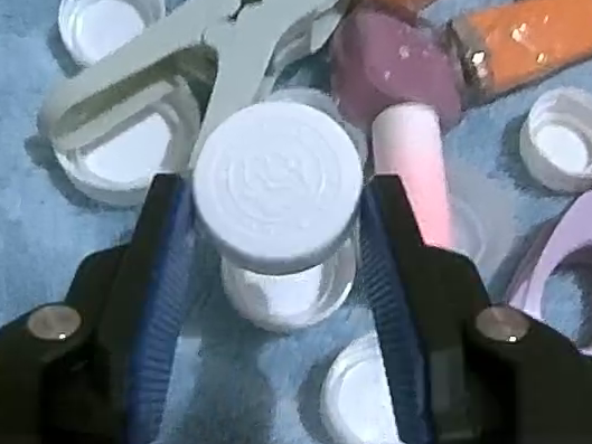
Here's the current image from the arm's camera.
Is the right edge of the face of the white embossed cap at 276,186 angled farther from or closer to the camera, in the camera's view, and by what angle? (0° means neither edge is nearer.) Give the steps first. Normal (right, down, forward): [0.02, -0.24, -0.97]
Result: 0 degrees
